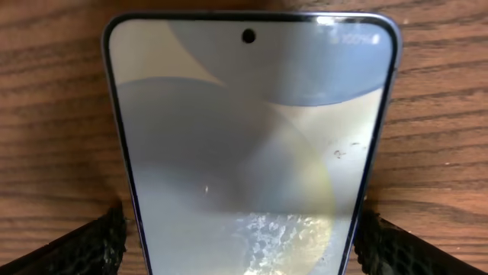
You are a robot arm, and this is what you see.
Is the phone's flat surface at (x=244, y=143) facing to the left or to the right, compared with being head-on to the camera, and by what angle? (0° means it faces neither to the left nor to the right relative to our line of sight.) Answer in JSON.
{"direction": "left", "degrees": 1}
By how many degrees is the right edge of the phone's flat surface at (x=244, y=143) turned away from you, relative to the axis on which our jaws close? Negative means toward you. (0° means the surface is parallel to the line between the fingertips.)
-1
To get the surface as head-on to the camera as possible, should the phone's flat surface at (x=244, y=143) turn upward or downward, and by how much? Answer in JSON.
{"turn": "up", "degrees": 25}
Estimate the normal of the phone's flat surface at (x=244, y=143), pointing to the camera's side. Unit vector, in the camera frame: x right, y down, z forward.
x=-0.02, y=0.40, z=-0.92
